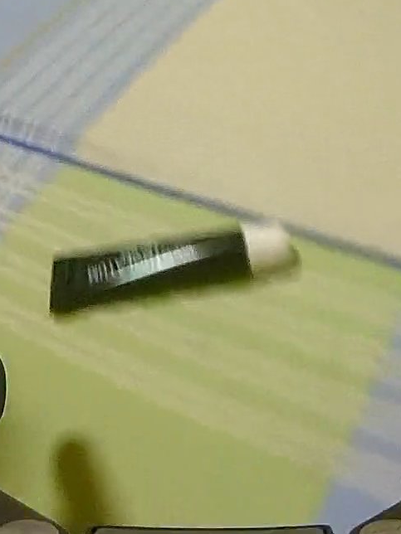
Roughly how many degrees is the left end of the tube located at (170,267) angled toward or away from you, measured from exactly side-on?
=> 7 deg away
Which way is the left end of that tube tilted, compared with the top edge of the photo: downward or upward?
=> down
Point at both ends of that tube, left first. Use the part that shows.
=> (45,290) and (296,242)
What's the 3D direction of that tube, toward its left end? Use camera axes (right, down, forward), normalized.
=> x=-0.98, y=0.19, z=0.07
